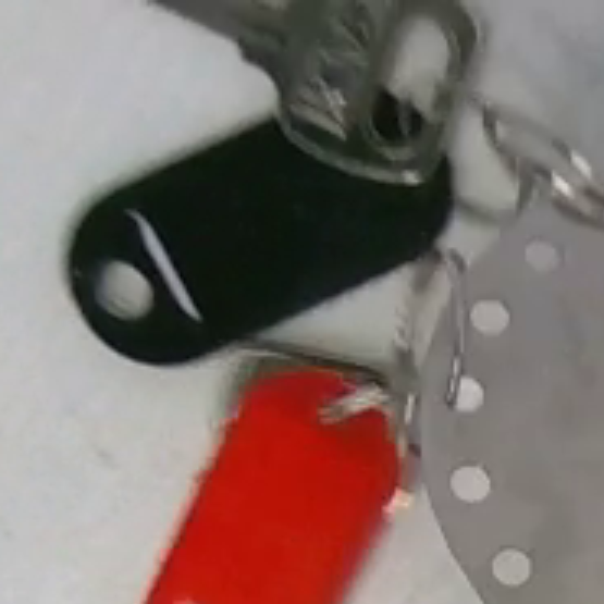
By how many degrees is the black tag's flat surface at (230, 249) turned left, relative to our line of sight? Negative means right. 18
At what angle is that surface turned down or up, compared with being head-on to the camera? up by 2°
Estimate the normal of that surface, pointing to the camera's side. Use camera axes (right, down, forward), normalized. [-0.27, -0.01, -0.96]
